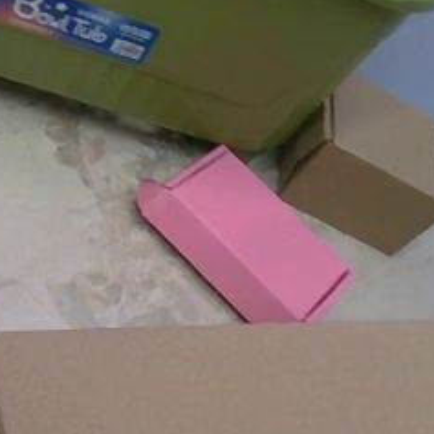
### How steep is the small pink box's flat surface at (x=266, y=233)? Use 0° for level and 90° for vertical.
1 degree.

